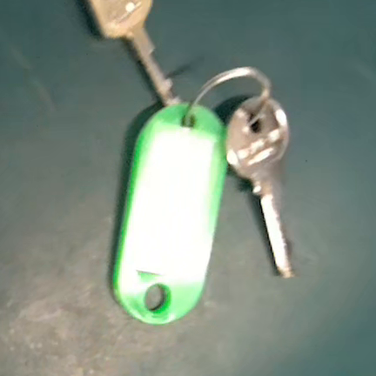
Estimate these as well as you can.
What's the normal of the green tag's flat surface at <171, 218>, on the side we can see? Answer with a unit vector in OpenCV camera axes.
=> (0.47, 0.06, -0.88)
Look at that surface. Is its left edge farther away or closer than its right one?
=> closer
